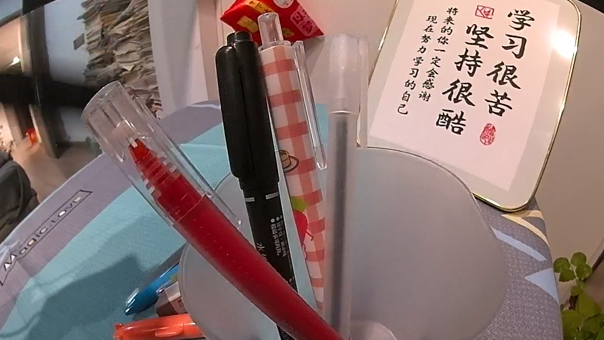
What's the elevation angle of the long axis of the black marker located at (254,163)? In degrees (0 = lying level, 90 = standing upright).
67 deg
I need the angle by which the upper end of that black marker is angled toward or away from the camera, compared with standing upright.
23 deg away from the camera
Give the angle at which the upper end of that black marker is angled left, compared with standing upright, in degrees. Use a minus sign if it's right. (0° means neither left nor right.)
3
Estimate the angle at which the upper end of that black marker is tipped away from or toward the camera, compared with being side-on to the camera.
3 deg toward the camera
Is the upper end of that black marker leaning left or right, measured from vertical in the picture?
left
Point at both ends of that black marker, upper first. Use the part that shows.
(234,32) and (284,294)
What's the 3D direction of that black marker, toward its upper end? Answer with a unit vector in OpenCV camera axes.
(-0.17, -0.98, -0.09)
